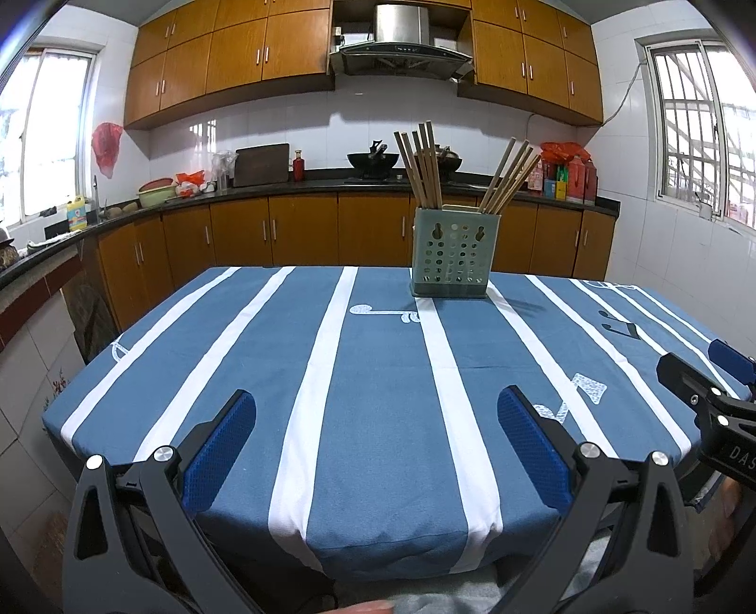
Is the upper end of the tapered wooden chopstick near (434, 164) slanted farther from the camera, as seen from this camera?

No

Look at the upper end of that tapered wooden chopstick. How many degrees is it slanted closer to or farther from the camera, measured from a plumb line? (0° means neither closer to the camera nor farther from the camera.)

Closer to the camera by 19 degrees

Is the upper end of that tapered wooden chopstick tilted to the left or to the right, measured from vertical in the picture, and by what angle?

To the left by 8 degrees

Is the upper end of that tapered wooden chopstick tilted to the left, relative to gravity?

Yes

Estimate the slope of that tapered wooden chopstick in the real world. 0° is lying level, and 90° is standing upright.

69 degrees

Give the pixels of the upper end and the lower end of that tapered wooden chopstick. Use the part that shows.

(428, 120) and (440, 208)

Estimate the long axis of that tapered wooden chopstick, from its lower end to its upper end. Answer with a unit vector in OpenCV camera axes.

x=-0.20, y=-0.71, z=-0.68

